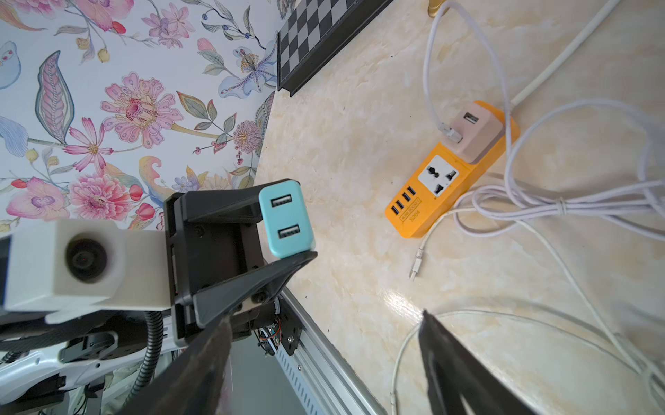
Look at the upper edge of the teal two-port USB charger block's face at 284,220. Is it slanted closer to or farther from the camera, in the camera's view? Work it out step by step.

Normal (right, down, forward): x=0.03, y=-0.26, z=-0.96
Result: Farther from the camera

